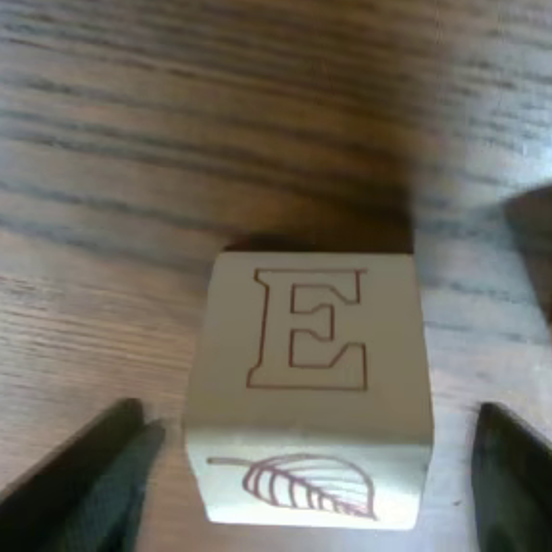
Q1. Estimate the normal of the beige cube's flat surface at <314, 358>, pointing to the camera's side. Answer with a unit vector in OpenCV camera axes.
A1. x=-0.06, y=-0.63, z=-0.77

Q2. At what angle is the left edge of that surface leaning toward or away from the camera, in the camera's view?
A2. 1° away

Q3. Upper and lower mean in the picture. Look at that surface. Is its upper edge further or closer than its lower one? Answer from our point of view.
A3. Further

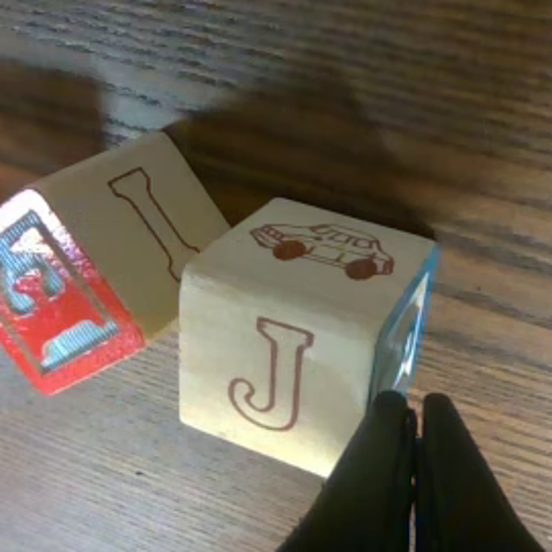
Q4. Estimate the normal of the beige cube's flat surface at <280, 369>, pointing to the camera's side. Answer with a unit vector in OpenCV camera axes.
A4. x=-0.44, y=0.44, z=-0.78

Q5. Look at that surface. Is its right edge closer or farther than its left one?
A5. Closer

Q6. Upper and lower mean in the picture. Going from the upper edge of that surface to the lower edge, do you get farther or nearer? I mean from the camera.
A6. Farther

